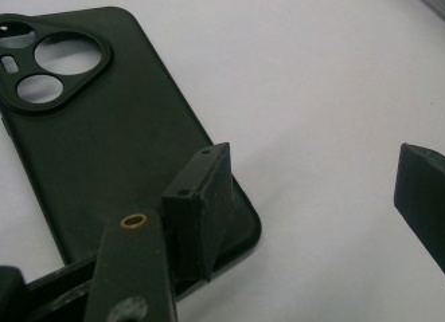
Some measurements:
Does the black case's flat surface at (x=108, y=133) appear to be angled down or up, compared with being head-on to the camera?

up

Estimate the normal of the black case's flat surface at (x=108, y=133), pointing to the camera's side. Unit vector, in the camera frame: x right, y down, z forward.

[0.11, -0.44, -0.89]

